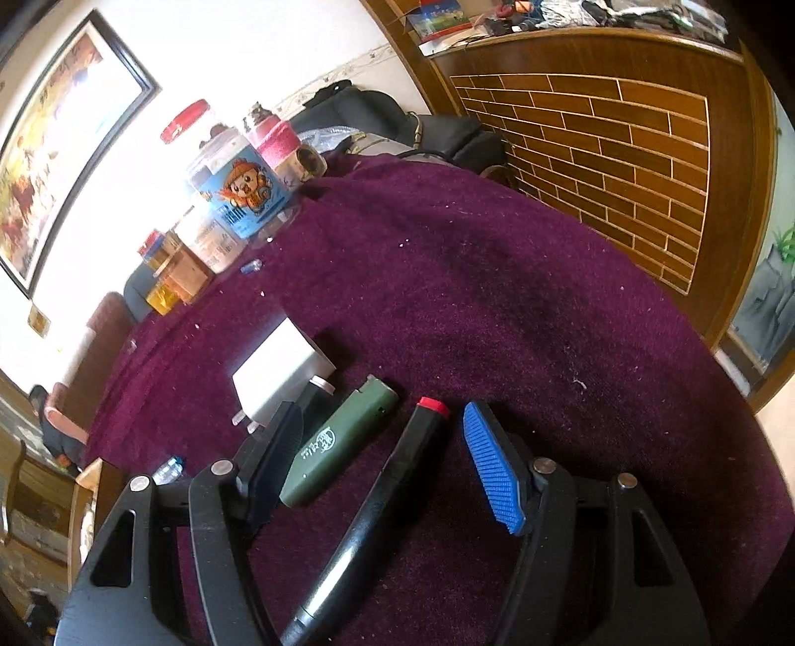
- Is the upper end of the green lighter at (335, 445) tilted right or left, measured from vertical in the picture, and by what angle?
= 40° right.
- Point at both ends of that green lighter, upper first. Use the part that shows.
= (385, 384) and (285, 504)
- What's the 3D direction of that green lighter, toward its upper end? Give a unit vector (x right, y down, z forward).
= x=0.61, y=-0.76, z=0.23
